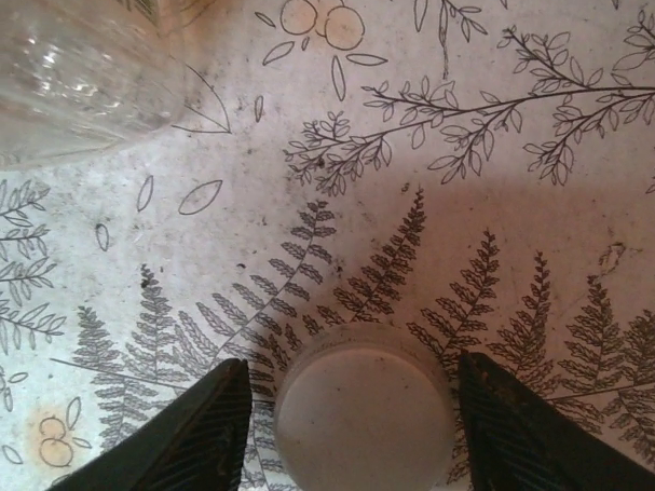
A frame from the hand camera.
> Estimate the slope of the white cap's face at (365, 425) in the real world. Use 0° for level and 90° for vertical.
1 degree.
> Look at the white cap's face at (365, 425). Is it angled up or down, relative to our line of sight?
Down.
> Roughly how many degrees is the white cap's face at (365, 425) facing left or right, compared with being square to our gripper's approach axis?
4 degrees left.
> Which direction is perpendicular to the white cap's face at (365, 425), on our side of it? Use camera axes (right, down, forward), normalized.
[-0.12, 0.10, -0.99]
